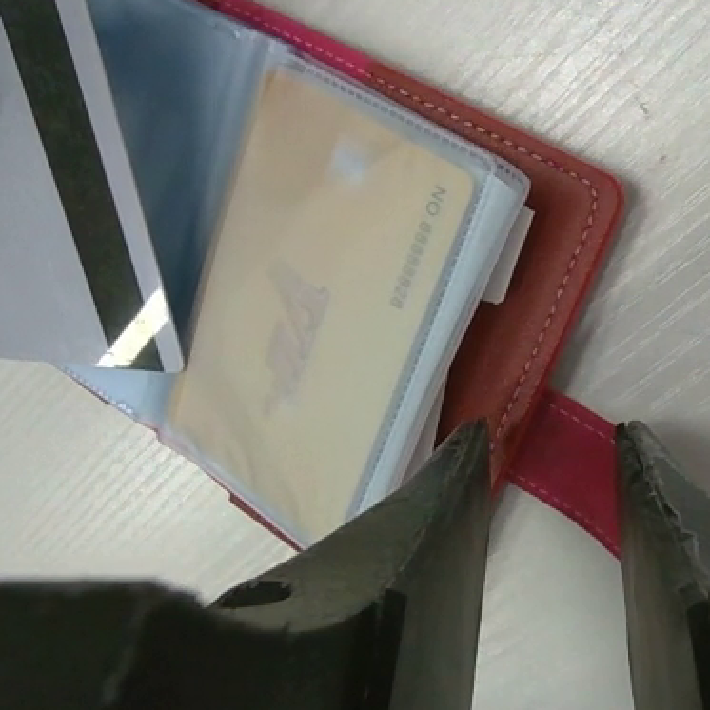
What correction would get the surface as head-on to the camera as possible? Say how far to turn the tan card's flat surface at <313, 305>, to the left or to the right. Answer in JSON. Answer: {"turn": "right", "degrees": 42}
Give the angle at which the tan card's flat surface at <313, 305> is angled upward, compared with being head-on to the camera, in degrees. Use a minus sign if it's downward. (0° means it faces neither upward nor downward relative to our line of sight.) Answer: -9
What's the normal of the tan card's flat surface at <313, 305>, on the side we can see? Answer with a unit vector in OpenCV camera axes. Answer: x=-0.63, y=0.17, z=-0.76
